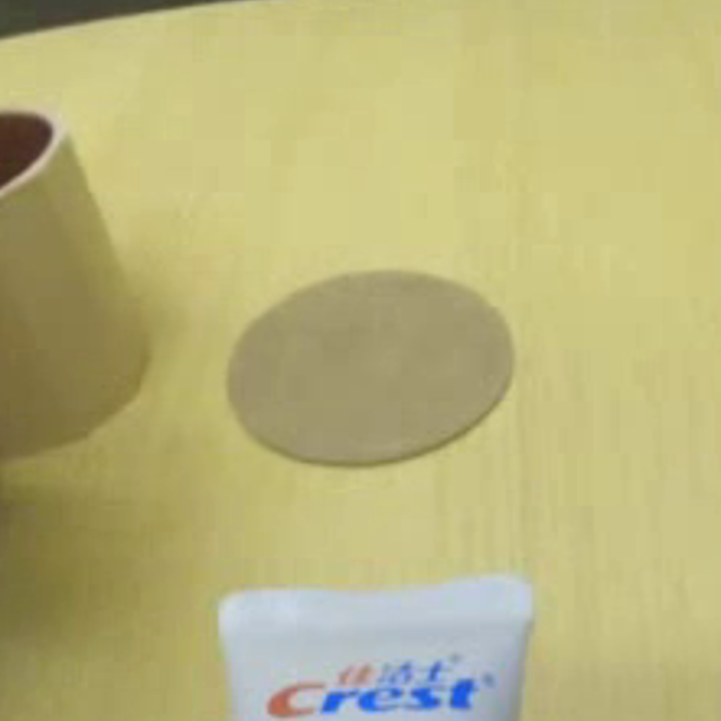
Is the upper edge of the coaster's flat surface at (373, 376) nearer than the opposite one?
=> no
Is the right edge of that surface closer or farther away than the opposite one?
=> closer
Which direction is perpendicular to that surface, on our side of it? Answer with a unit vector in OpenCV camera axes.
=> [-0.12, -0.72, -0.68]
